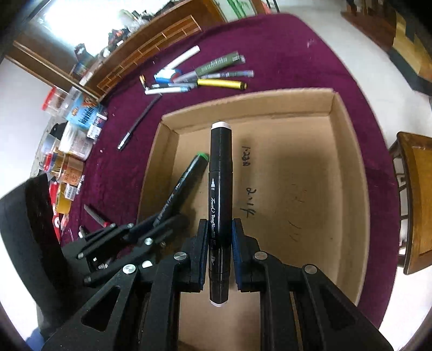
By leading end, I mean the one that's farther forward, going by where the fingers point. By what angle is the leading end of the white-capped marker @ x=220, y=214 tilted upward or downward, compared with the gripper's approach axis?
up by 72°
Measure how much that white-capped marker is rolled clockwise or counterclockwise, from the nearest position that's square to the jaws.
CW by 1°
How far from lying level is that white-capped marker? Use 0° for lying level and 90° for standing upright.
12°
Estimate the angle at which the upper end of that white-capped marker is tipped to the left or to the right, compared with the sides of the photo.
right by 1°
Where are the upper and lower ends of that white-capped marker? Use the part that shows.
x=220, y=121 and x=218, y=306
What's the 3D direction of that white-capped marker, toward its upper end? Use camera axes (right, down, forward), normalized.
x=0.01, y=-0.99, z=0.11
